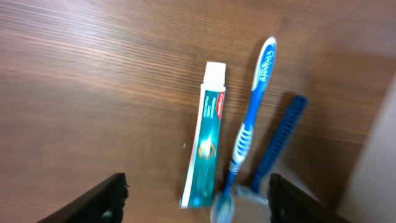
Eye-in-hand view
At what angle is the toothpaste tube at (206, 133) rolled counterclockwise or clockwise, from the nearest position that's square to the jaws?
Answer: 6 degrees CW.
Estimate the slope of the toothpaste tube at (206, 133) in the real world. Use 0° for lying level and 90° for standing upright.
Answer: 1 degree.
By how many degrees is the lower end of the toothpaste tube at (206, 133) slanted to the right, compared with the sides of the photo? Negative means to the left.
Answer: -7
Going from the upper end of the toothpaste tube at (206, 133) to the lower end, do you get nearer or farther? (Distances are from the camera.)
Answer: Farther.
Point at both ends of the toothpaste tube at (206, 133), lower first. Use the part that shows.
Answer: (196, 210) and (215, 62)
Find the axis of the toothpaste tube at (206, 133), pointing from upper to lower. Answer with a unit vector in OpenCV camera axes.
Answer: x=-0.11, y=0.97, z=0.23
